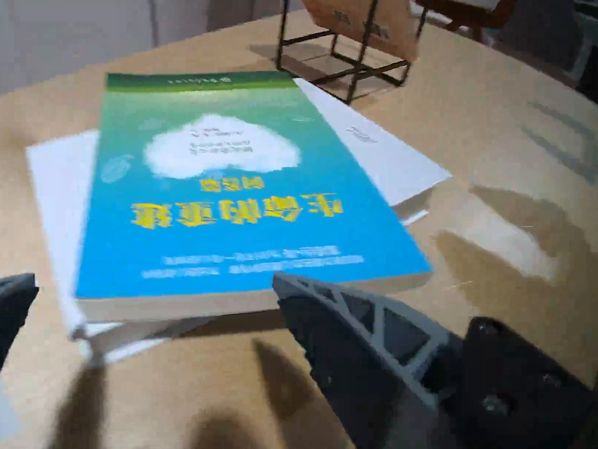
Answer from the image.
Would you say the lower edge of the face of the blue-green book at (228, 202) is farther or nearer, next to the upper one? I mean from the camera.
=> Nearer.
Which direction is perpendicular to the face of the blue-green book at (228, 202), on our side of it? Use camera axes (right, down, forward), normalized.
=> x=0.21, y=-0.68, z=-0.70
